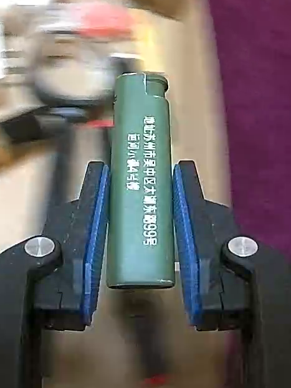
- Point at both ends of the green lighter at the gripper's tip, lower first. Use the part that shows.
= column 138, row 290 and column 144, row 72
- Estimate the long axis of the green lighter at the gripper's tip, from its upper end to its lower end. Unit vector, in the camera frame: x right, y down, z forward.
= [-0.02, 0.97, -0.24]
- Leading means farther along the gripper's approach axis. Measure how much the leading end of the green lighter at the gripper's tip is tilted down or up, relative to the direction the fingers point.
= up by 43°
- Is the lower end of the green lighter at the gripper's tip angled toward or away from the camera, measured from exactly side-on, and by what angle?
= toward the camera by 17°
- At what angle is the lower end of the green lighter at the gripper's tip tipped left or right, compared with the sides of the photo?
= left by 2°
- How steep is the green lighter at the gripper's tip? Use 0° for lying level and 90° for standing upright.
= 10°
